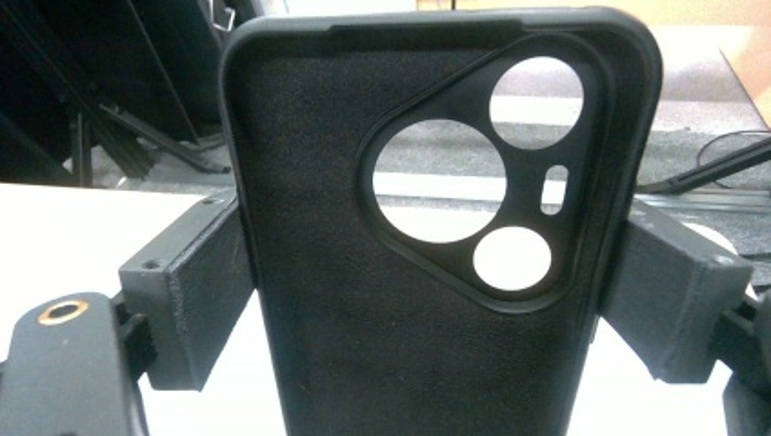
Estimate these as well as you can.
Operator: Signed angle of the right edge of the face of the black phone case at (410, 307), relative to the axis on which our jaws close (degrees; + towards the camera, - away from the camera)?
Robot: 4
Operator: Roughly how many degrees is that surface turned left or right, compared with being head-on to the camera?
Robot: 1 deg left
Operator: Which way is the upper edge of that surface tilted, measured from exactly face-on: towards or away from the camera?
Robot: Towards
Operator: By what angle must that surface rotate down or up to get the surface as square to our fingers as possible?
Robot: Turn it 2 deg up
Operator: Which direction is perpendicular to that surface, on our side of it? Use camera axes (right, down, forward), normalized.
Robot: x=-0.07, y=0.35, z=-0.94
